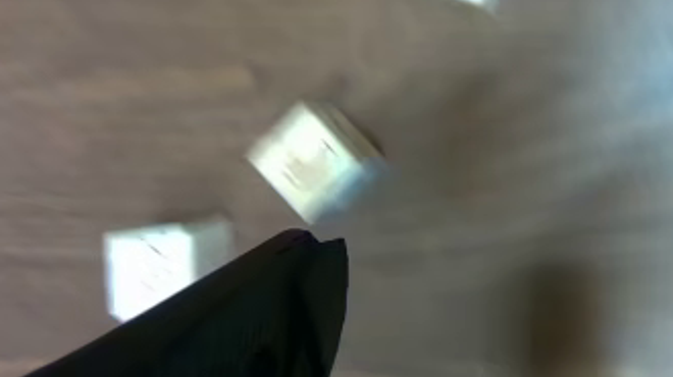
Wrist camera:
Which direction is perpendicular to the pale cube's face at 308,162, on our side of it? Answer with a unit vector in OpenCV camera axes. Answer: (-0.37, 0.11, -0.92)
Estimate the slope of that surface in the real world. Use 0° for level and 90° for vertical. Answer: 1°
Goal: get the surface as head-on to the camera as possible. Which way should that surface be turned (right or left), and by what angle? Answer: turn it right by 24°
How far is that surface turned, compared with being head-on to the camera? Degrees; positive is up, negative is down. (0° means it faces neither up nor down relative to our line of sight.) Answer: -4
